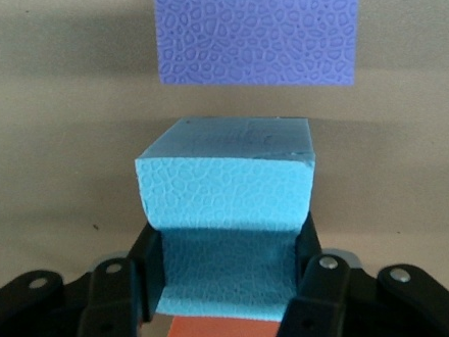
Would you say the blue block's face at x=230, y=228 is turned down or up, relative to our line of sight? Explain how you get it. Normal (right, down, forward): [-0.17, 0.43, -0.89]
Result: Down
